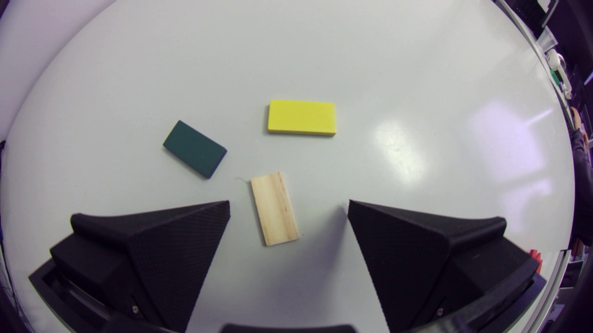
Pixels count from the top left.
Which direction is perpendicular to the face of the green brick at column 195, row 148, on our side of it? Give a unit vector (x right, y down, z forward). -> [0.07, -0.20, -0.98]
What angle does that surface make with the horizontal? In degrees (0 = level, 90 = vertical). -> 2 degrees
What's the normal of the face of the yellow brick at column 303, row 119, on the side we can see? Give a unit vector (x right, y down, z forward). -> [0.05, -0.19, -0.98]
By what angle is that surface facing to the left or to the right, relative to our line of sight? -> 5 degrees right
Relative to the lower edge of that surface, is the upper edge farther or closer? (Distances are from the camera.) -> Farther
